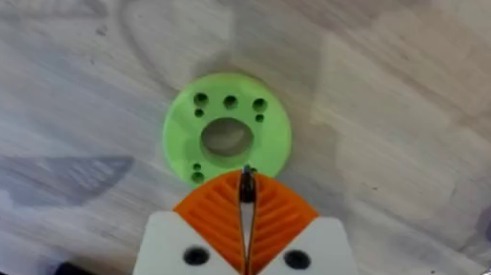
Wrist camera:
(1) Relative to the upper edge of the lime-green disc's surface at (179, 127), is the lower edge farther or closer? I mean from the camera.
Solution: farther
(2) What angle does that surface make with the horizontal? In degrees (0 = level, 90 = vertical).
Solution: 2°
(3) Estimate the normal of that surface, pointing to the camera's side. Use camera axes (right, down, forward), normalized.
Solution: x=0.05, y=0.43, z=-0.90
